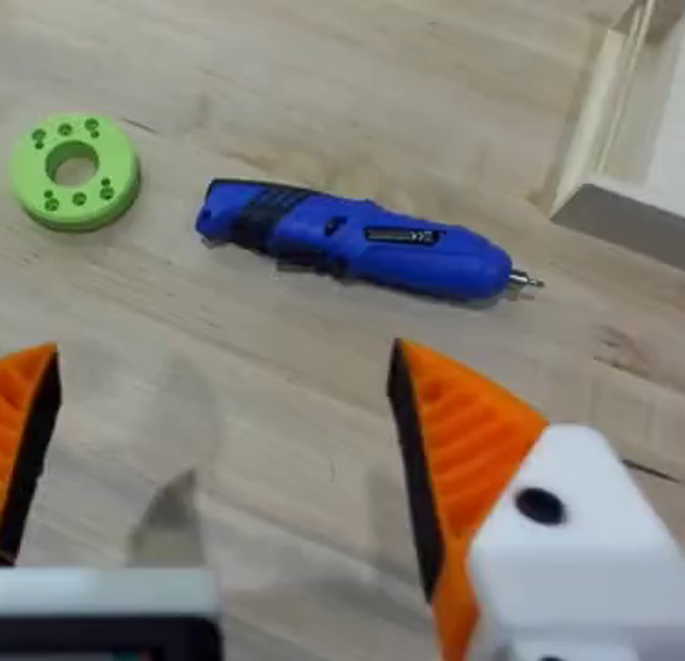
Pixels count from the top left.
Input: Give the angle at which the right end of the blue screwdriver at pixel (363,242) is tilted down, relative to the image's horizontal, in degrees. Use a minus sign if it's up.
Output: 14
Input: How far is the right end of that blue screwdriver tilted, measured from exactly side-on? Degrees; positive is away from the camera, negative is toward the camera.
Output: 3
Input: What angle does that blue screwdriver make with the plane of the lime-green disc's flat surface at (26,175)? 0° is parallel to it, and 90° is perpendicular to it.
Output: 2 deg
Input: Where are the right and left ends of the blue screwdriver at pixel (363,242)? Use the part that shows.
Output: (541,288) and (201,200)
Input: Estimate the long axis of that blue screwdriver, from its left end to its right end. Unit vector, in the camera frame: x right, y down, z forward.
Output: (0.96, 0.27, 0.05)
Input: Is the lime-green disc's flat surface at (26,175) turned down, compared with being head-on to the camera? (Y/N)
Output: N
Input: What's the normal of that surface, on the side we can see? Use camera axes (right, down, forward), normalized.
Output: (0.18, -0.31, -0.93)
